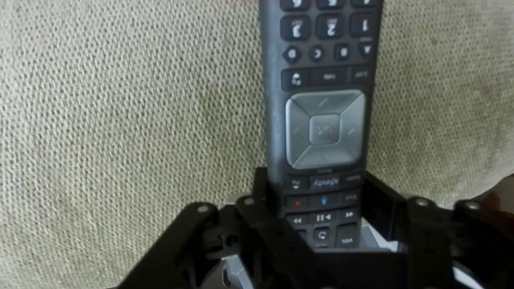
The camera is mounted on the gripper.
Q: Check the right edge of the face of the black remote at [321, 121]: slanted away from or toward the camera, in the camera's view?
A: Away.
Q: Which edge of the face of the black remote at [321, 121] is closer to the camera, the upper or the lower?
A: Upper.
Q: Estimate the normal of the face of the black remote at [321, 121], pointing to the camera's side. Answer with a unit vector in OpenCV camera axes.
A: (0.11, 0.32, -0.94)
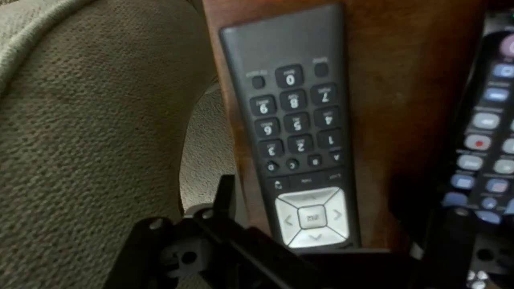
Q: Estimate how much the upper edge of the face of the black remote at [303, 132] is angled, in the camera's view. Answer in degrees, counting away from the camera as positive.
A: -19
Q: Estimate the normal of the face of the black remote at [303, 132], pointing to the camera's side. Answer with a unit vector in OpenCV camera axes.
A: (-0.08, 0.36, -0.93)
